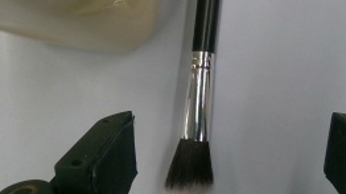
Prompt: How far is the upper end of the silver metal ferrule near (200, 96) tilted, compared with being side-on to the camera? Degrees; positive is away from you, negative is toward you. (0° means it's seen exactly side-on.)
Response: 0

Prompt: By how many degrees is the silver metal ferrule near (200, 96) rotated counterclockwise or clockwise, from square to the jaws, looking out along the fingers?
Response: 5° CW.

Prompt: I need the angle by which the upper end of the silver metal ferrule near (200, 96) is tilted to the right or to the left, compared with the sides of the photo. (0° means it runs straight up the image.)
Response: 5° right.

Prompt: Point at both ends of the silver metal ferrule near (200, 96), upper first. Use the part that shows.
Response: (203, 51) and (196, 140)

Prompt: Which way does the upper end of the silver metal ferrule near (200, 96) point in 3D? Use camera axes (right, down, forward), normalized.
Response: (0.07, -1.00, -0.01)

